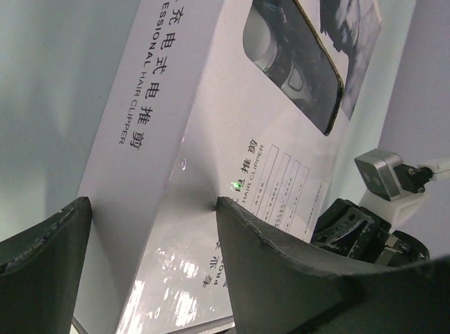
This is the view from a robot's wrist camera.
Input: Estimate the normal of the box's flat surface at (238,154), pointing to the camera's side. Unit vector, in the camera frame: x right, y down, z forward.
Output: [0.80, 0.19, -0.57]
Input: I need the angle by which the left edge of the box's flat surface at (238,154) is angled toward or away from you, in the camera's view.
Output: Toward by 56 degrees.
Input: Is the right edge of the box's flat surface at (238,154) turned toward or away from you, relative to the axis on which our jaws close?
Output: Away.
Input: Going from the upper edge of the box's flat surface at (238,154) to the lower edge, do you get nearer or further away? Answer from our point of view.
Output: Further away.
